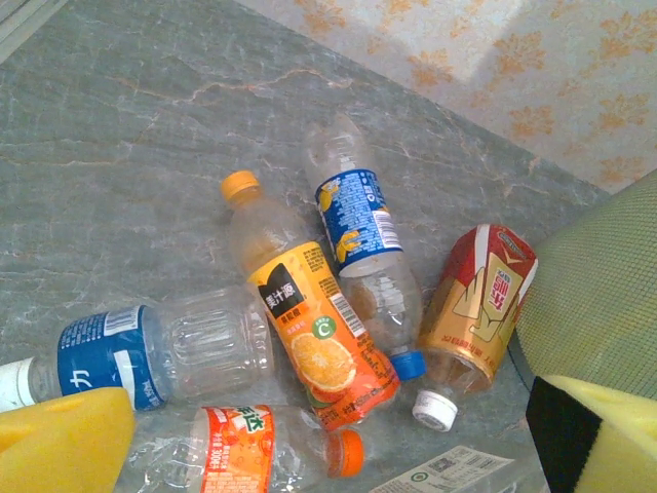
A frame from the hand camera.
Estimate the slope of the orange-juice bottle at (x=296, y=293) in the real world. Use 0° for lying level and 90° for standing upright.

4°.

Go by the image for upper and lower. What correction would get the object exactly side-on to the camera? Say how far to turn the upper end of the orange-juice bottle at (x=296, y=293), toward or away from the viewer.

Turn it 13° toward the viewer.

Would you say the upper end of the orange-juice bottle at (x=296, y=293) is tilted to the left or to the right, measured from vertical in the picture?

Left.

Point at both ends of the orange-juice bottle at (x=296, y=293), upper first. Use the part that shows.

(x=228, y=176) and (x=368, y=415)

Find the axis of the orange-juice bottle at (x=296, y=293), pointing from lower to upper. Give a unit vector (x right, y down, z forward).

x=-0.52, y=-0.81, z=0.26

